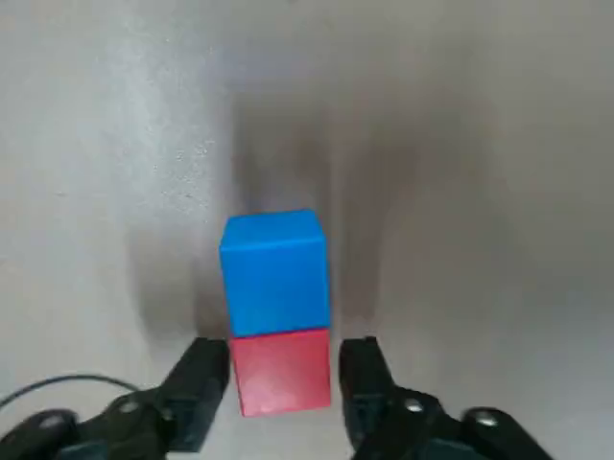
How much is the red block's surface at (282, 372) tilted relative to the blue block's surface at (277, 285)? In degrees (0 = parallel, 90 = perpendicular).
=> 1°
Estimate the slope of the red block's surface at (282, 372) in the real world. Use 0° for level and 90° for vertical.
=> 1°
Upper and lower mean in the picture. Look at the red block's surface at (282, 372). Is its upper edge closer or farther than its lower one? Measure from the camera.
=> closer
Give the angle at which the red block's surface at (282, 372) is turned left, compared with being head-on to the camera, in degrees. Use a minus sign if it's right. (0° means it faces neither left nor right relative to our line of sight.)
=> -3
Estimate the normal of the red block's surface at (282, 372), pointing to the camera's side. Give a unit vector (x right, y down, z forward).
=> [0.10, 0.26, -0.96]
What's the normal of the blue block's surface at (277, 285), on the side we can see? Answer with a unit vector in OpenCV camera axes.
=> [0.09, 0.28, -0.96]
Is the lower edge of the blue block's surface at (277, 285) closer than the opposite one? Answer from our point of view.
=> no
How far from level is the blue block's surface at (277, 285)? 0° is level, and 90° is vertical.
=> 0°
